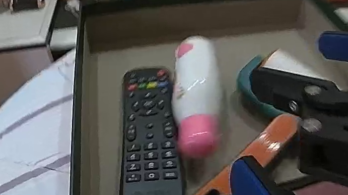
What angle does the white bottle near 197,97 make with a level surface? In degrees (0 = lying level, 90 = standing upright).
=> 12°
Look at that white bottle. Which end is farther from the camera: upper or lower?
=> The upper end
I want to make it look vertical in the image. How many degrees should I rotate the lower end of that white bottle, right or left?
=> Turn it left by 3°
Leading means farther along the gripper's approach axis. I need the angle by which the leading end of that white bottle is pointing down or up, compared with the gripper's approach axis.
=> Up by 40°
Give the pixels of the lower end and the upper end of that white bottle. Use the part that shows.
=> 200,157 and 192,36
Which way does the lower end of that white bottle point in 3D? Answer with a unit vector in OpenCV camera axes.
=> [0.01, 0.86, -0.51]
